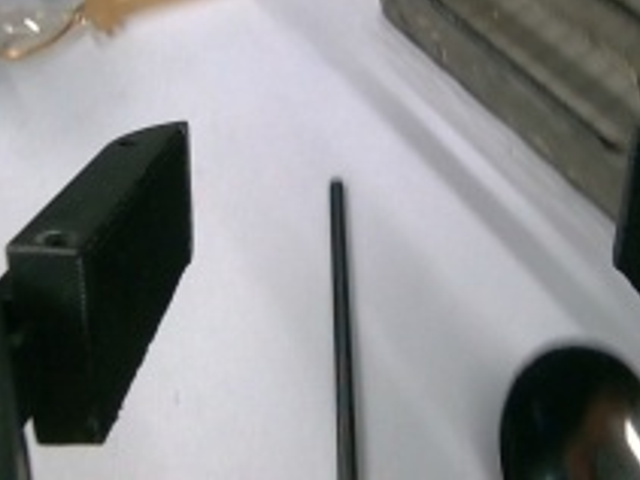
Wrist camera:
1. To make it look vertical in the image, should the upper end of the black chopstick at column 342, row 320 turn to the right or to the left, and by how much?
Turn it 2 degrees to the right
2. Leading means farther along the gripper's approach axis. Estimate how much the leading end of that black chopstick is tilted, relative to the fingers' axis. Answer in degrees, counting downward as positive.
-36
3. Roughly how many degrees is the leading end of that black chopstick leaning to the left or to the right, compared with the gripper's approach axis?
2 degrees to the left
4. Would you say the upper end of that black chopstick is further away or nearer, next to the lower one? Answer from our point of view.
Further away
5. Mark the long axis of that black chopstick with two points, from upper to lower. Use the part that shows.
column 338, row 180 and column 347, row 478
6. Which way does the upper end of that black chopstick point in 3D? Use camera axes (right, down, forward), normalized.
(-0.01, -0.90, 0.43)
